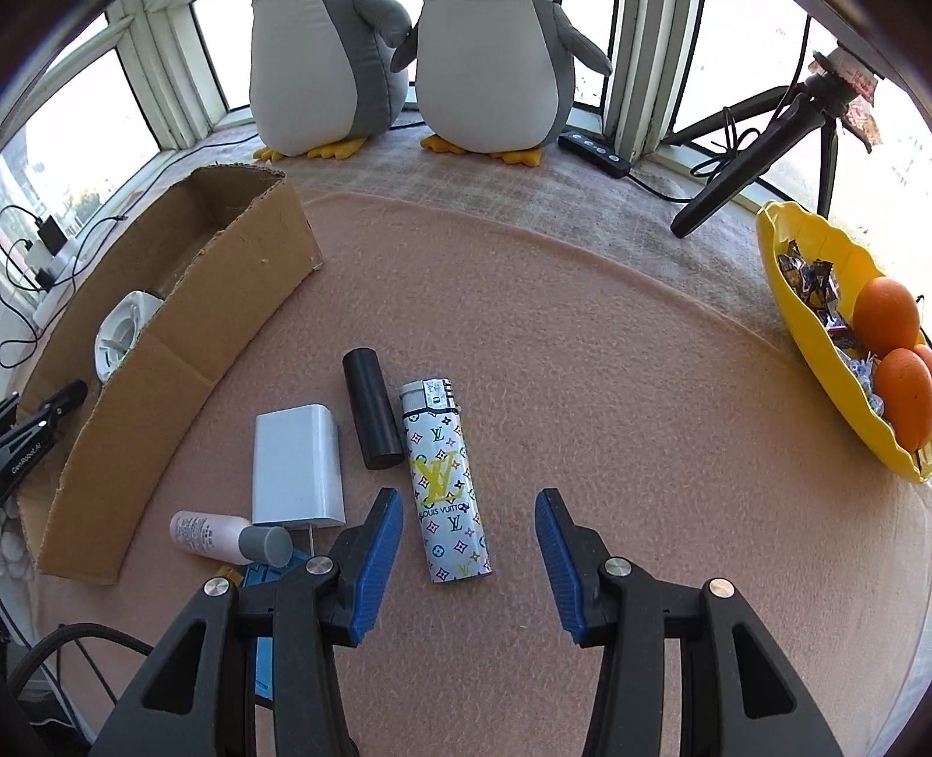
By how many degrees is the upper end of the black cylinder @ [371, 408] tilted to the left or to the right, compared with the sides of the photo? 15 deg to the left
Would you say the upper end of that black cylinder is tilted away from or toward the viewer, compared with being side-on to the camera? away from the viewer
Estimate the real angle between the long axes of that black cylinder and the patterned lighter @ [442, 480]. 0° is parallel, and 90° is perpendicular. 9 deg
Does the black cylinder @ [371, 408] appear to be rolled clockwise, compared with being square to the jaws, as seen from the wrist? no
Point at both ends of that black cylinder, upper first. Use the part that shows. [356, 349] and [388, 468]
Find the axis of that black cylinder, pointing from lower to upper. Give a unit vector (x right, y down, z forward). (-0.34, -0.83, 0.43)
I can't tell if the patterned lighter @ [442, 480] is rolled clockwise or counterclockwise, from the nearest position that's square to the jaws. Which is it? counterclockwise
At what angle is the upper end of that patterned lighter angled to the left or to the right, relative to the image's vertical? 11 deg to the left
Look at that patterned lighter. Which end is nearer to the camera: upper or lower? the lower end
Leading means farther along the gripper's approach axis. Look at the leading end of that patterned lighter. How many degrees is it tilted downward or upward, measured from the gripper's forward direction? 51 deg upward
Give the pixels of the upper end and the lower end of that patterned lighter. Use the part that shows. [425, 380] and [462, 579]
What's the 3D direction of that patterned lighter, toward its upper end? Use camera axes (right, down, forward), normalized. (-0.20, -0.86, 0.46)
